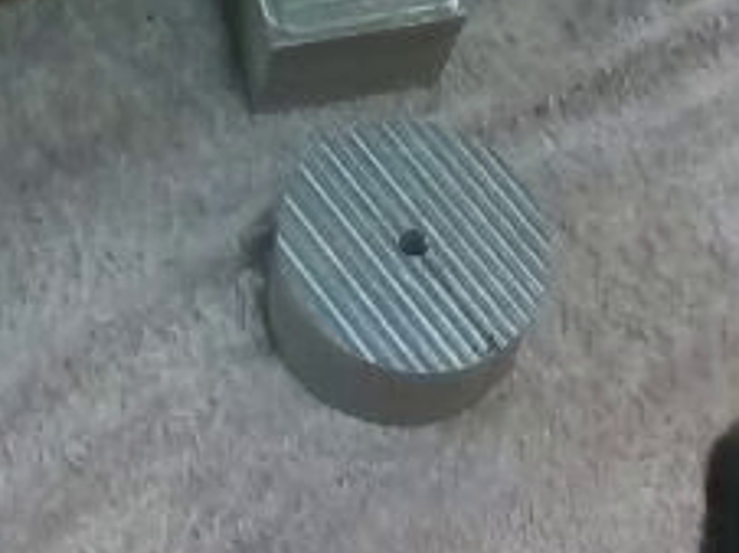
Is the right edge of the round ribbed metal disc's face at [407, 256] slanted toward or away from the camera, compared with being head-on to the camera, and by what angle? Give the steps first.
Normal (right, down, forward): (0.11, -0.35, -0.93)
Result: 8° away
